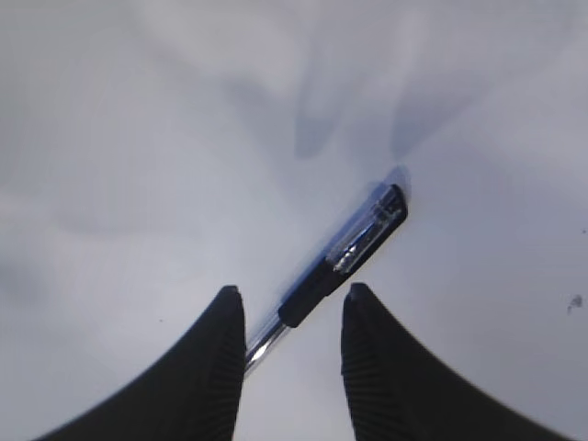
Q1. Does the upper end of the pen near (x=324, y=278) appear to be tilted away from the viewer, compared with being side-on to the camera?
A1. no

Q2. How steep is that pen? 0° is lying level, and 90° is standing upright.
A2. 2°

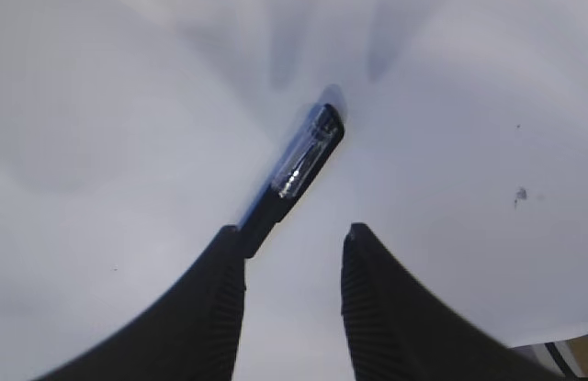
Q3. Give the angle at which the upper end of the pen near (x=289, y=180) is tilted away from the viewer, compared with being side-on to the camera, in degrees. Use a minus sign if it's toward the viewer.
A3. -21

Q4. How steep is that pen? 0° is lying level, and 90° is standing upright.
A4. 1°

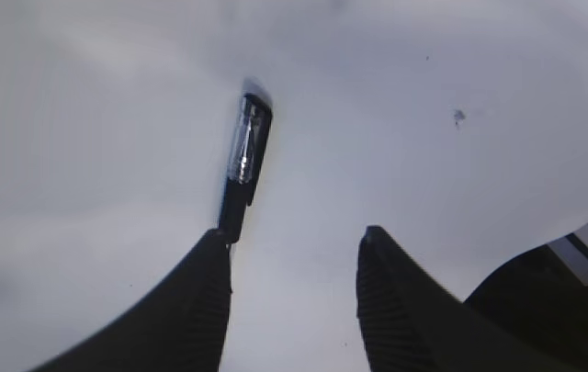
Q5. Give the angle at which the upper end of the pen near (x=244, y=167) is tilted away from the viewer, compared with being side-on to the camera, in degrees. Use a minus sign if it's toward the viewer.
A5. -23

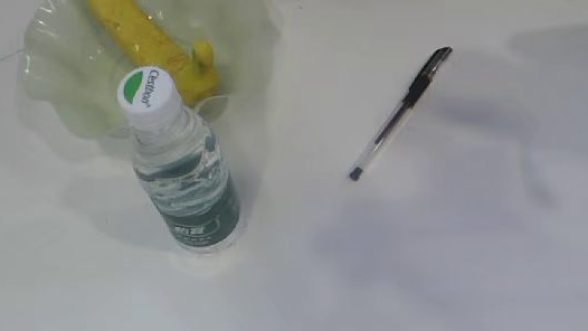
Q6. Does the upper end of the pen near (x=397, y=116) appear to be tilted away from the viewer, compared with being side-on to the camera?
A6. yes

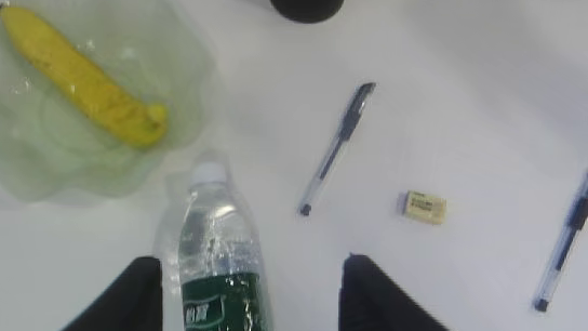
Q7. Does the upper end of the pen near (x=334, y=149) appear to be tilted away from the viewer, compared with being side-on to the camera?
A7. yes

